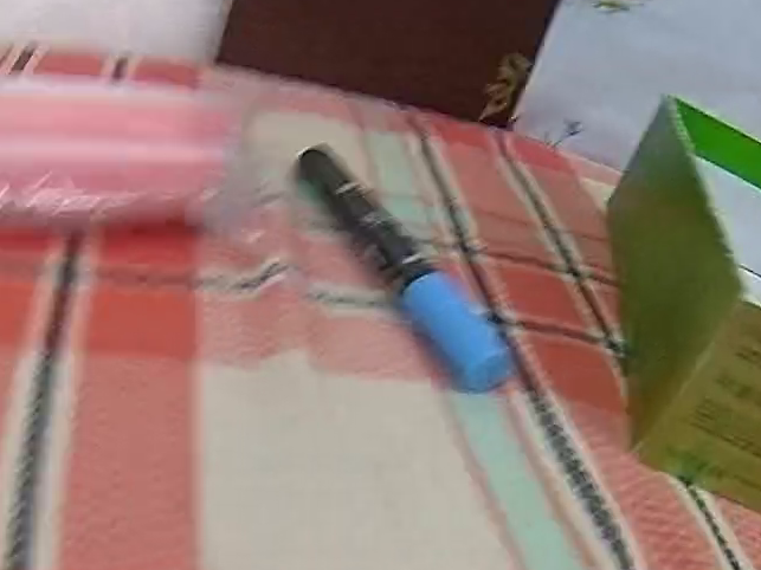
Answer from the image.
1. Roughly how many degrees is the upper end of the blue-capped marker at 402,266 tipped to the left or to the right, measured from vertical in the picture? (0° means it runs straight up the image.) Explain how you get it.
Ends: upper 304,150; lower 496,385
Result: Left by 39°
